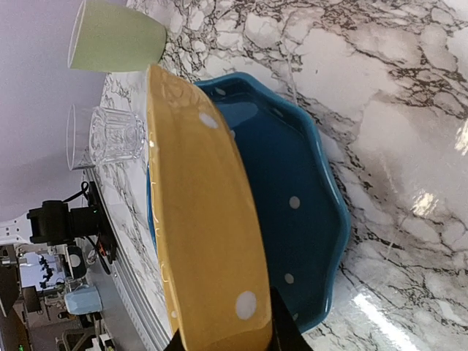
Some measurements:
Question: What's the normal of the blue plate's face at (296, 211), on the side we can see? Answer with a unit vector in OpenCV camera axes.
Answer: (-0.74, 0.05, -0.67)

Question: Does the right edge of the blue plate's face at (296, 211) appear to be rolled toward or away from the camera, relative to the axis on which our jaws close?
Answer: toward the camera

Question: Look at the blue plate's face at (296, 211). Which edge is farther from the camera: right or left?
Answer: the left edge

